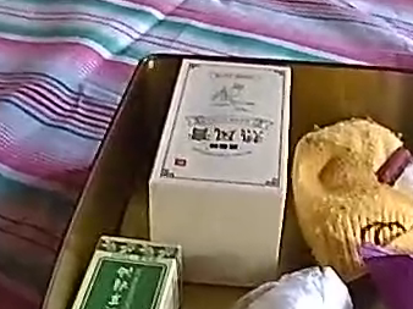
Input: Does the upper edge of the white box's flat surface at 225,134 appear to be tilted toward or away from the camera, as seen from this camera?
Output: Away
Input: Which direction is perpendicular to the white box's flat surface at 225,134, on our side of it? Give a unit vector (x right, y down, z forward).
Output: [0.00, -0.80, -0.59]
